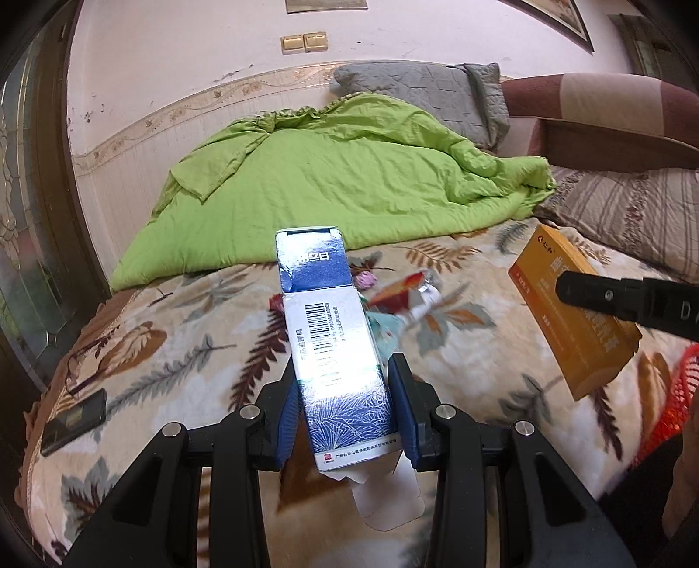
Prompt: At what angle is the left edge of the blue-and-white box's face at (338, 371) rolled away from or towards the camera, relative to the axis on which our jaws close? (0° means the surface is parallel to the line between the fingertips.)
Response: 9° towards

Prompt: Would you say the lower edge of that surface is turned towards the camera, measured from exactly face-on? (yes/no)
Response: yes

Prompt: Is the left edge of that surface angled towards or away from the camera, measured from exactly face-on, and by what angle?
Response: 8° towards

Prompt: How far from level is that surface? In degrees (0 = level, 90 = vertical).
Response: 35°

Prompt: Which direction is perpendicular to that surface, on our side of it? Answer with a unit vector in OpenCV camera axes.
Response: [0.18, -0.52, -0.83]

